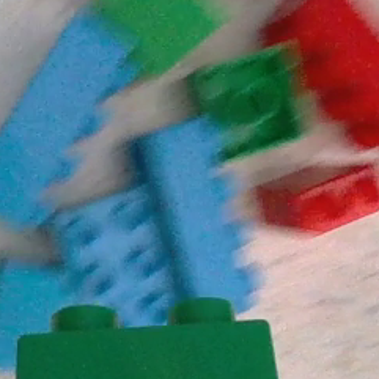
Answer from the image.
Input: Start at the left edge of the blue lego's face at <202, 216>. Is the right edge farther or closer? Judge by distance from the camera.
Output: farther
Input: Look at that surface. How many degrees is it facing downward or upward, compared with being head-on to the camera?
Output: down by 4°
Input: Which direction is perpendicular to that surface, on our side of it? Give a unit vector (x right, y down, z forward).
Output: (0.34, 0.02, -0.94)
